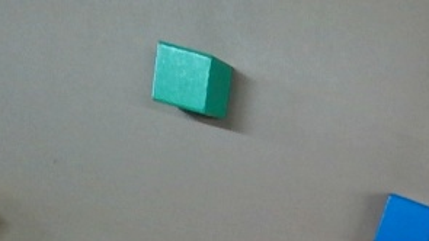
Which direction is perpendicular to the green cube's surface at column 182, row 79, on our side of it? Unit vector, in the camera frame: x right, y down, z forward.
x=-0.38, y=-0.09, z=-0.92
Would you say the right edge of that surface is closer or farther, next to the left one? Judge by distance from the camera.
closer
